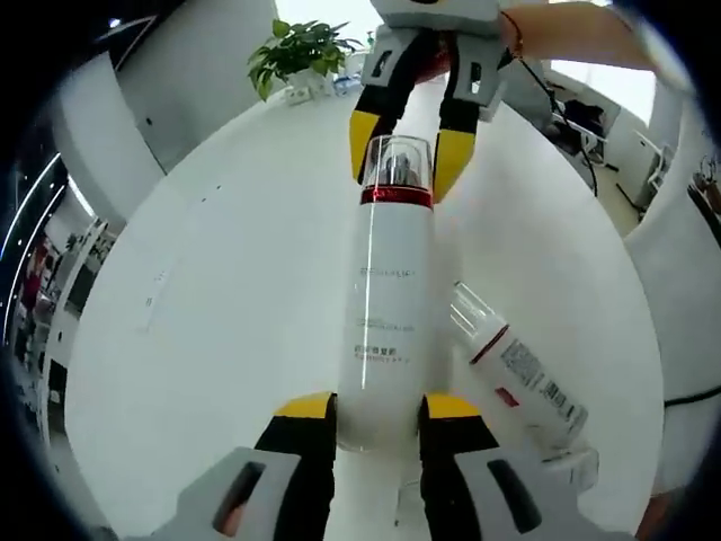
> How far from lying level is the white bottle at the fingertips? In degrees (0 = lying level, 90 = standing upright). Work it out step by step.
Ends: upper (395, 135); lower (378, 452)
Axis, lower to upper (right, down, forward): x=0.08, y=-0.96, z=0.25
Up: x=-0.19, y=-0.57, z=-0.80
Result: 20°.
